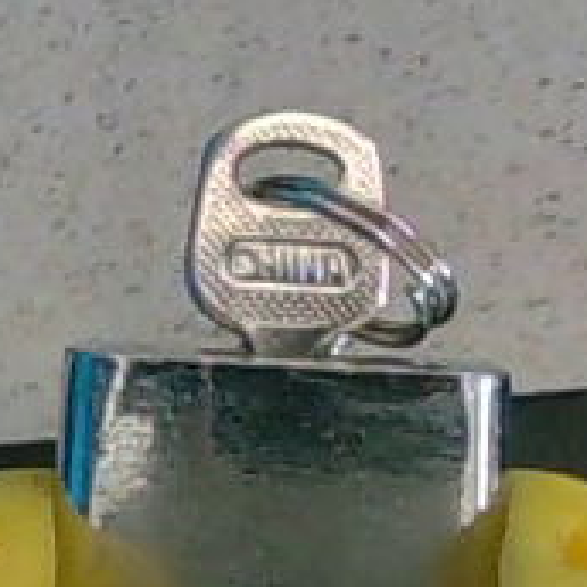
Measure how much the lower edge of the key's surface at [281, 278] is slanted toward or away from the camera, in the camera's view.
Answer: 4° toward
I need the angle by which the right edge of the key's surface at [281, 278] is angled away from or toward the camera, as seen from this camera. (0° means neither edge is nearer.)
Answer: 2° away
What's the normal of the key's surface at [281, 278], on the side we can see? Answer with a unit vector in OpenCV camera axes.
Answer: (0.04, -0.05, -1.00)
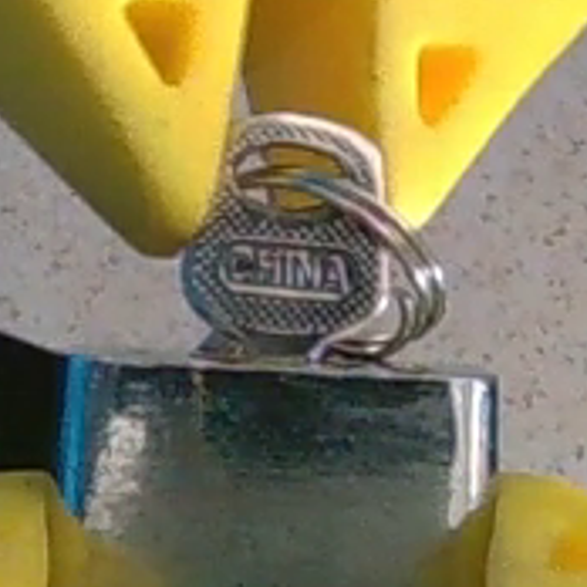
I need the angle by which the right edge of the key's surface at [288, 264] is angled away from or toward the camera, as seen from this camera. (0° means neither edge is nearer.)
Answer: 4° toward
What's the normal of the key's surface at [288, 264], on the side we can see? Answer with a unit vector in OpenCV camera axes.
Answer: (-0.06, -0.16, -0.99)
